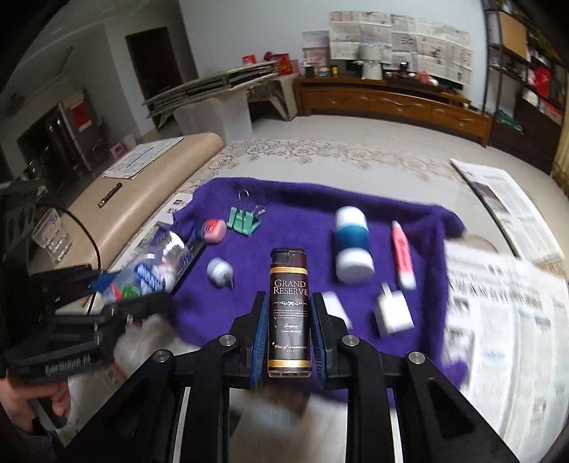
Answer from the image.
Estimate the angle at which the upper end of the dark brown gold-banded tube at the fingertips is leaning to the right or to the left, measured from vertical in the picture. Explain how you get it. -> Ends: upper <288, 248>; lower <288, 377>
Result: 0 degrees.
